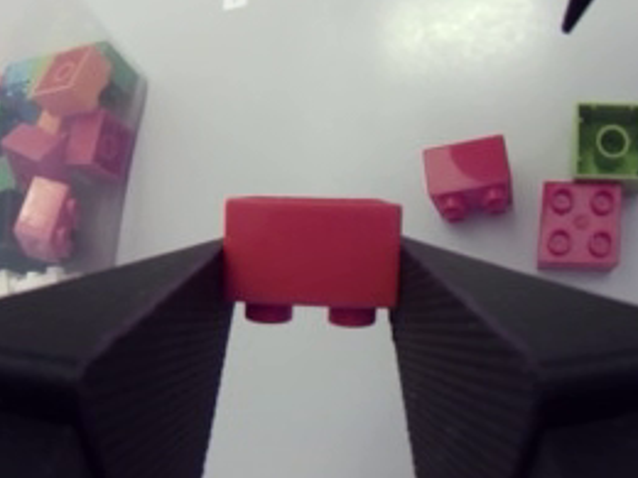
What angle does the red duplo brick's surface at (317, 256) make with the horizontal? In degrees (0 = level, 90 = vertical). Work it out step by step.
Normal (right, down, forward): (-0.02, 0.12, -0.99)
Up: (-0.33, -0.21, -0.92)
Result: 27 degrees

